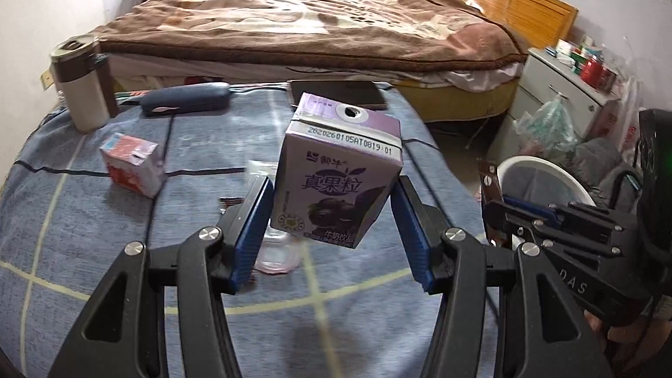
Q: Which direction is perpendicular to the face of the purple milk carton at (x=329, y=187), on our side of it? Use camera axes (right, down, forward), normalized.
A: (-0.11, 0.71, -0.69)
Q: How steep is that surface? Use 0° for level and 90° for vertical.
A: 86 degrees
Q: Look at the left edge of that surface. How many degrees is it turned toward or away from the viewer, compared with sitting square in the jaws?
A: 8 degrees away from the viewer
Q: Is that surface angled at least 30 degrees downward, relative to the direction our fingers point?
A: No
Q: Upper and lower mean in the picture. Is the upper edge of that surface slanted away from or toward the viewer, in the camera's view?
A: Toward the viewer
